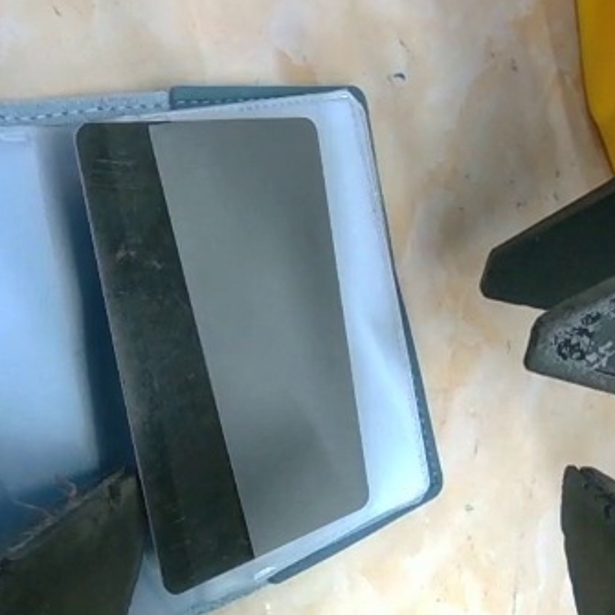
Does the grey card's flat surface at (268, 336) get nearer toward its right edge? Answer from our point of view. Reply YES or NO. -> NO
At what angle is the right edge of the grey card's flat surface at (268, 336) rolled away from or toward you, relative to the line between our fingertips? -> 45° away from me
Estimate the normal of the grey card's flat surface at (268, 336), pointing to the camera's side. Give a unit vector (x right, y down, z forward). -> [0.67, -0.02, -0.74]
